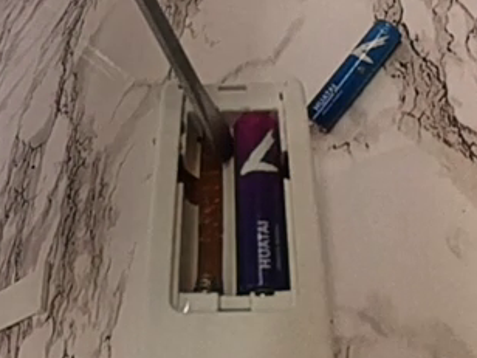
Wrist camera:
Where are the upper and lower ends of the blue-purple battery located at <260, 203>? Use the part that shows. <257, 112> and <261, 293>
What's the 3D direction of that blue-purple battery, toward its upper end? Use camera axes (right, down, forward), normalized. [0.00, -0.85, 0.52]
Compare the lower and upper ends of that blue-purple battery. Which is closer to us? lower
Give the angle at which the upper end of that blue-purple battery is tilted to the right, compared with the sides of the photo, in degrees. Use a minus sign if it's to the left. -1
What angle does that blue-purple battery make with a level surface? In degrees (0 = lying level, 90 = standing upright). 1 deg
